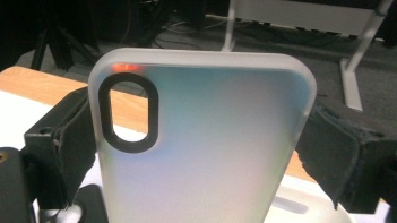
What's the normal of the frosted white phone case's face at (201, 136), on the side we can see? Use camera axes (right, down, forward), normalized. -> x=0.11, y=0.53, z=-0.84
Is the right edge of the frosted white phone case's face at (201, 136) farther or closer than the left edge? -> Farther.
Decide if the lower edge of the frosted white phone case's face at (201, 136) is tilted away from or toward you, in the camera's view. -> Away.
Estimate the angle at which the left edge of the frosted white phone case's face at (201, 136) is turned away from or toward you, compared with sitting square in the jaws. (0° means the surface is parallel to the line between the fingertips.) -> 0 degrees.
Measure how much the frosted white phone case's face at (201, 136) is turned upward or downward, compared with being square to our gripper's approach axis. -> 9 degrees down.
